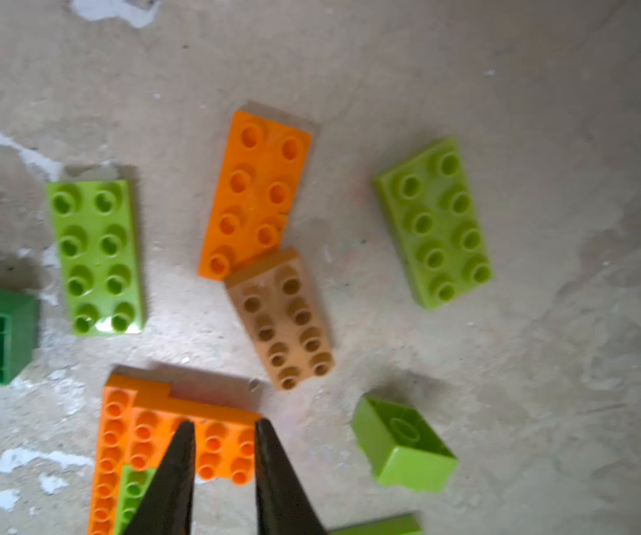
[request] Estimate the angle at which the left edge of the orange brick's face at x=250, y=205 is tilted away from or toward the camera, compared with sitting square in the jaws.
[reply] 1° toward the camera.
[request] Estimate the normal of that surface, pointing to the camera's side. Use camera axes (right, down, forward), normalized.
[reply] [0.31, 0.26, -0.91]
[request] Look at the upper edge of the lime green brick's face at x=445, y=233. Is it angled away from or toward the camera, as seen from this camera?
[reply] Toward the camera.
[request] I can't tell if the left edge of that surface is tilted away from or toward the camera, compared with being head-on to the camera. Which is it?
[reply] Toward the camera.
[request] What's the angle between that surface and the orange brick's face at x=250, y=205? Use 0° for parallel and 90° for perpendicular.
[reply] 3°.
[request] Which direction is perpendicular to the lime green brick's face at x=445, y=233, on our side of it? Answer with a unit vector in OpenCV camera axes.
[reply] [0.29, 0.30, -0.91]
